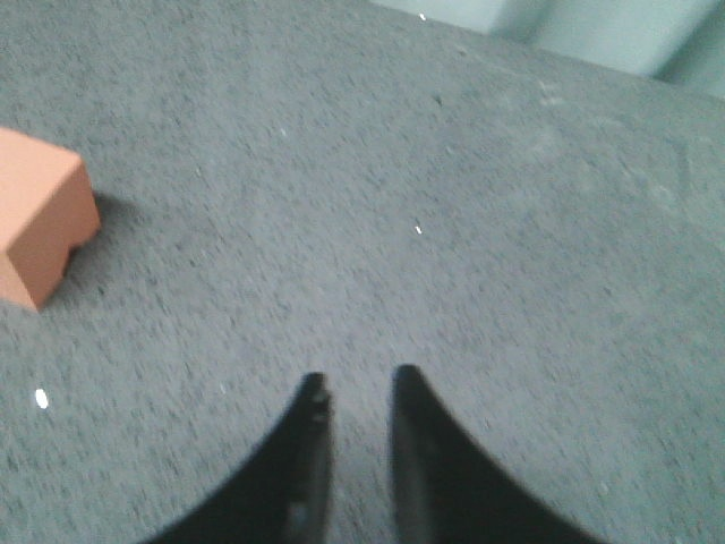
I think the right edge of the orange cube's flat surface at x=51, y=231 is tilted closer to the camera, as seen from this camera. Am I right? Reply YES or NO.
NO
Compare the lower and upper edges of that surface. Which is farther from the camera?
Lower.
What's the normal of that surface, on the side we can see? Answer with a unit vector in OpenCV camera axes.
(0.93, 0.37, 0.08)
